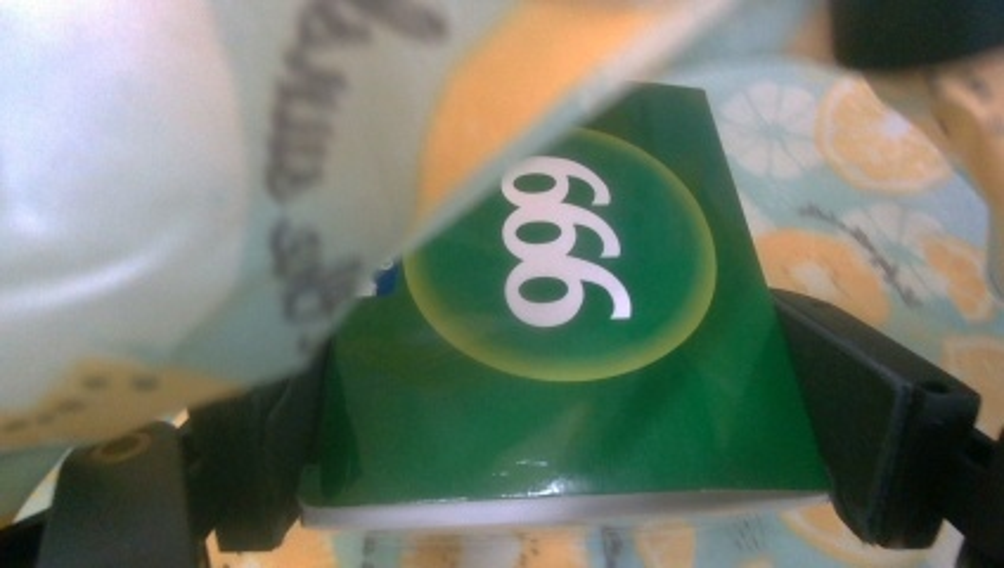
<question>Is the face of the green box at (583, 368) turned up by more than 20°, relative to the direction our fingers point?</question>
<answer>yes</answer>
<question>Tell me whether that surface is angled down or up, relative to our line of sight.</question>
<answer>up</answer>
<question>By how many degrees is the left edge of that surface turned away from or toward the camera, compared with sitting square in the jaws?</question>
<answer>toward by 3°</answer>
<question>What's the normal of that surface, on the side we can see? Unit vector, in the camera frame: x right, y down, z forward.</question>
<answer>[0.05, -0.41, -0.91]</answer>
